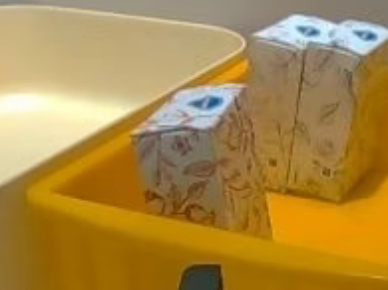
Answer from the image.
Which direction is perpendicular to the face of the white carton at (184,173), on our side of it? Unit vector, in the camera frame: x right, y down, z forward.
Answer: x=-0.29, y=0.37, z=-0.88
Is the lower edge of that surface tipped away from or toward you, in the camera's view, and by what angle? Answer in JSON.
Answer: {"direction": "away", "degrees": 25}
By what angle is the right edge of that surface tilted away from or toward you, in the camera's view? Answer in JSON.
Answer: {"direction": "toward", "degrees": 19}
